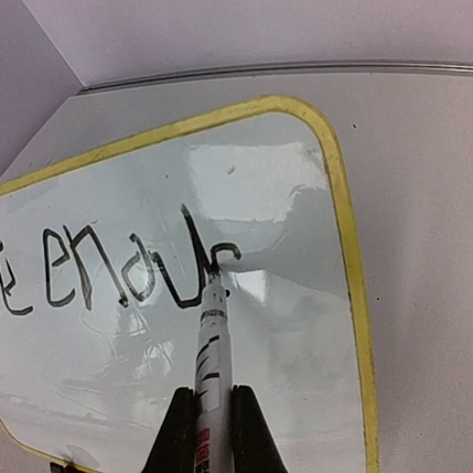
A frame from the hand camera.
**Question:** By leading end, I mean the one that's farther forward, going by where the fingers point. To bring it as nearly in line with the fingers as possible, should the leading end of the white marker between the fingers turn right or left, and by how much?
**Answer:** 0 degrees

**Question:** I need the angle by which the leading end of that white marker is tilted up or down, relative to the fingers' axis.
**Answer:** 7 degrees down

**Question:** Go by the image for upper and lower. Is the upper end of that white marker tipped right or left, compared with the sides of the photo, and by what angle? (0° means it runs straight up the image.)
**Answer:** 0 degrees

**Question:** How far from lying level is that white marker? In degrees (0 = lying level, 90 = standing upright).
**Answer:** 26 degrees

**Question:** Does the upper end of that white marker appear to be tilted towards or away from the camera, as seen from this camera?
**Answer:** away

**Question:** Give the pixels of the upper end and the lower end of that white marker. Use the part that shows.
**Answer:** <213, 272> and <213, 472>

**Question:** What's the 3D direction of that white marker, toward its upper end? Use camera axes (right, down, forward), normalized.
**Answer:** [-0.06, -0.40, 0.91]

